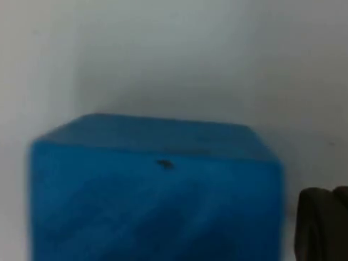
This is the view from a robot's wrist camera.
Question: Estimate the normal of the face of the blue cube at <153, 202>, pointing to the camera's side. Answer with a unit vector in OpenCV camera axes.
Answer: x=-0.05, y=0.13, z=-0.99

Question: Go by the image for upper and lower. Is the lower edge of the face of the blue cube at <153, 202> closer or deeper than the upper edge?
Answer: deeper

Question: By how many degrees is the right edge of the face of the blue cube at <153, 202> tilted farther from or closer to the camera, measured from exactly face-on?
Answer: 6 degrees closer to the camera

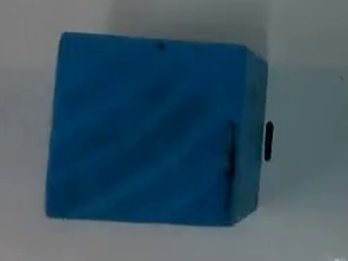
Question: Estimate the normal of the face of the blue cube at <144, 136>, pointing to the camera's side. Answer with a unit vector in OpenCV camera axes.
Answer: x=-0.23, y=-0.03, z=-0.97

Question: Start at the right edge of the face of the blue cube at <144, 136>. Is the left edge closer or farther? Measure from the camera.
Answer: farther

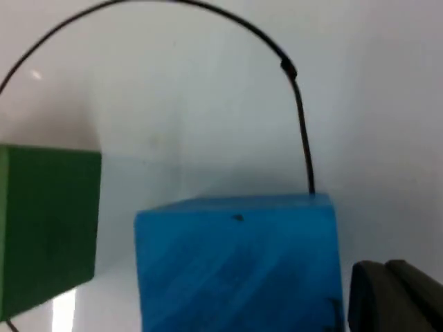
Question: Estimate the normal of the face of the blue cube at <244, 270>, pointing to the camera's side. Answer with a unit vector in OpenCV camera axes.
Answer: x=-0.17, y=-0.06, z=-0.98

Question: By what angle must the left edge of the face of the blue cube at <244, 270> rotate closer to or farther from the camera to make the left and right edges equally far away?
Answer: turn it 7 degrees closer to the camera

